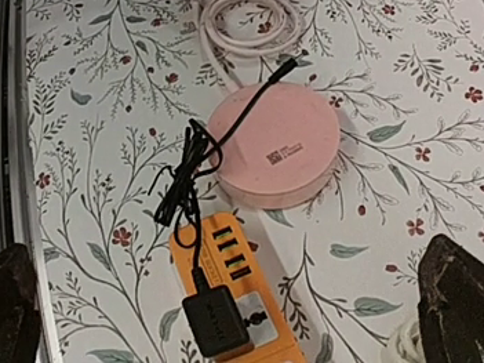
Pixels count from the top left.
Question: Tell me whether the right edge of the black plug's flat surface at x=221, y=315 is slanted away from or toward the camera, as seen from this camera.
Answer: Toward

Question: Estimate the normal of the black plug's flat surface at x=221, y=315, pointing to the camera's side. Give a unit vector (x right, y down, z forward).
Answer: x=-0.20, y=-0.37, z=-0.91

